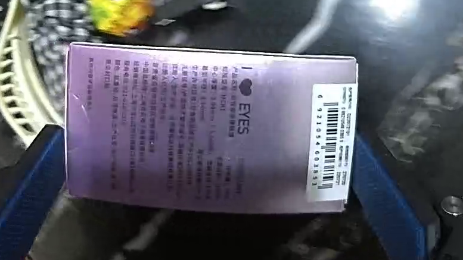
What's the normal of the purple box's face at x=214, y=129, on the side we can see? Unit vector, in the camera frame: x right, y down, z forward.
x=0.04, y=0.19, z=-0.98
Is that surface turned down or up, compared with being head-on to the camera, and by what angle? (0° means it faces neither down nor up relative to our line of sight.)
11 degrees down.
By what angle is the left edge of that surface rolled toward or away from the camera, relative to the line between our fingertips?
2 degrees away.
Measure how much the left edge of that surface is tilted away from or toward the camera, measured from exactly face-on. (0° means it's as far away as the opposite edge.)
0 degrees.
